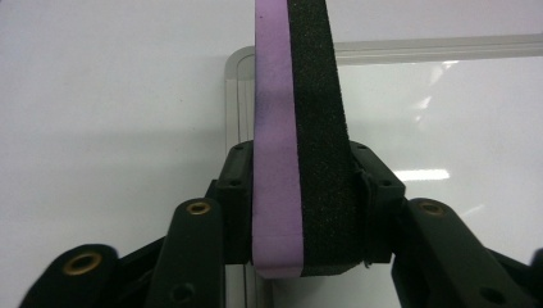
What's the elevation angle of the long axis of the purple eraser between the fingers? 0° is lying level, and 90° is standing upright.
7°
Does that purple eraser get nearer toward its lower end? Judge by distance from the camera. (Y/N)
Y
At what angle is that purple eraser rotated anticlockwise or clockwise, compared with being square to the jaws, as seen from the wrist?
anticlockwise by 1°
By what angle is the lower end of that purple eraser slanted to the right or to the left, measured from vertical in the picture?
to the right by 1°
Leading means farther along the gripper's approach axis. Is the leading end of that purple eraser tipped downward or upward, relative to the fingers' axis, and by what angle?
upward by 53°
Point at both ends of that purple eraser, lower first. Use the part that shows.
column 277, row 277 and column 273, row 0
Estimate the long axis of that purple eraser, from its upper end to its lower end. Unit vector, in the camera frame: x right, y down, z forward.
x=0.01, y=0.94, z=-0.33
